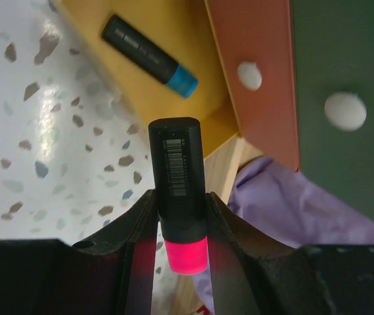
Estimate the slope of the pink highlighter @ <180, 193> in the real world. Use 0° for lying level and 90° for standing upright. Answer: 15°.
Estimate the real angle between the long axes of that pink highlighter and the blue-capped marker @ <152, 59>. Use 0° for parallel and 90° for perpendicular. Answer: 55°.
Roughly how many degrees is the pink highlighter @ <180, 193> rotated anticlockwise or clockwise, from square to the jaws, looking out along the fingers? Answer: 5° anticlockwise.
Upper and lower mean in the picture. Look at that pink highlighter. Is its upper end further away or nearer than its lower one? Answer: Nearer.
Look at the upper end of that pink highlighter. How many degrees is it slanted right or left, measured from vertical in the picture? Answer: 5° left.
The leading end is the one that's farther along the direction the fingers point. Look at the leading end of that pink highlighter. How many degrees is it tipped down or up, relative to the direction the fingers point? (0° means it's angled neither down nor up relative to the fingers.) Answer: 59° up.
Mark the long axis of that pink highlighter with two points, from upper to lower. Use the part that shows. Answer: <173, 117> and <187, 274>
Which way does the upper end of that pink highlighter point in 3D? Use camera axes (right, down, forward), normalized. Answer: x=-0.08, y=-0.95, z=-0.31
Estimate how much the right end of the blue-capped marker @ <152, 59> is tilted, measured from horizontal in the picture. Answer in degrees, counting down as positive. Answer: 37
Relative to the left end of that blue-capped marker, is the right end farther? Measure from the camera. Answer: Yes.
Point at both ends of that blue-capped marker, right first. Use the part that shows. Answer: <194, 90> and <106, 24>
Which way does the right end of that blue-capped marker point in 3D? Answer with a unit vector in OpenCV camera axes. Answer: x=0.69, y=0.34, z=0.64
